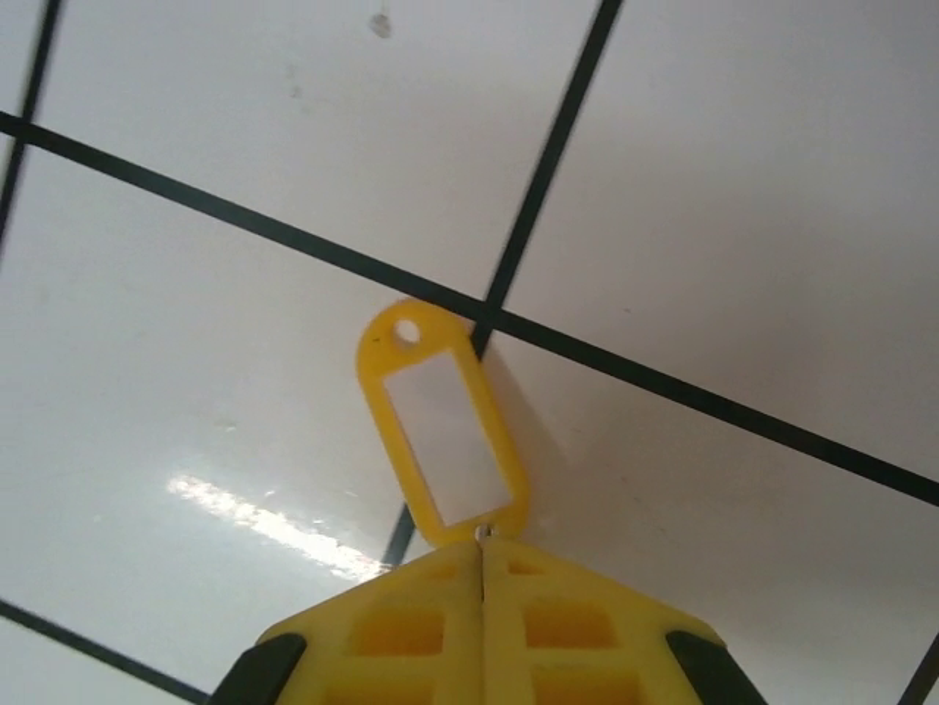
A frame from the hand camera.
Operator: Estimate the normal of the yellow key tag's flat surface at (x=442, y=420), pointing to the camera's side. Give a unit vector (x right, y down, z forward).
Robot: [-0.13, 0.11, -0.99]
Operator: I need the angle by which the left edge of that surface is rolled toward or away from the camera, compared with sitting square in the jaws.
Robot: 7 degrees away
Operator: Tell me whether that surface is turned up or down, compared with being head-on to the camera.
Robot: down
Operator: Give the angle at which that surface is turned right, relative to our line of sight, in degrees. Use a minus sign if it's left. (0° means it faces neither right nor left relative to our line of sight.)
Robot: -10
